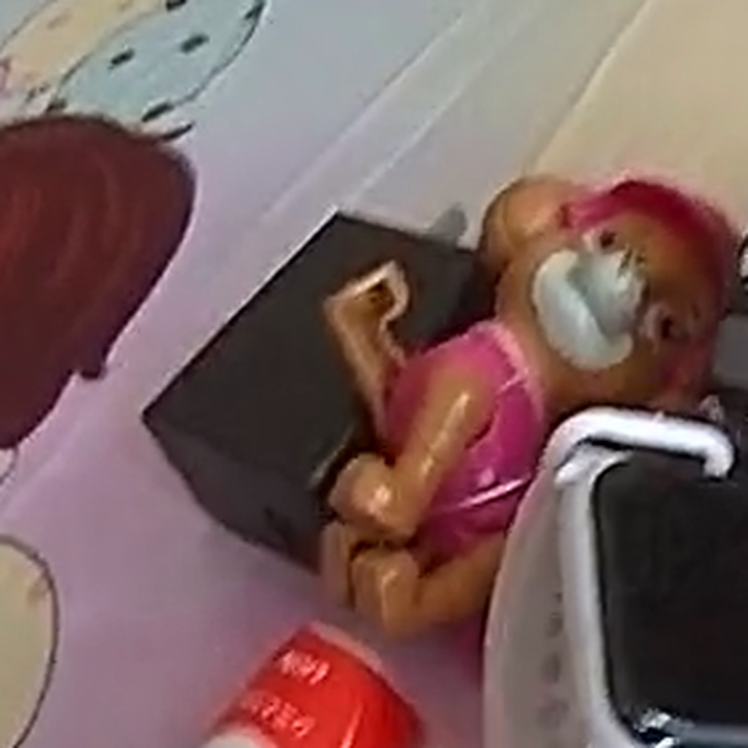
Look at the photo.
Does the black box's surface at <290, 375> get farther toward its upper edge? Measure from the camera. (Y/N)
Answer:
Y
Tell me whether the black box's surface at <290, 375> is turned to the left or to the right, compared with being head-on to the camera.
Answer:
Left
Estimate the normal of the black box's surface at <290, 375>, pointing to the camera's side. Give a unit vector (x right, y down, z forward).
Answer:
x=-0.37, y=-0.67, z=-0.64
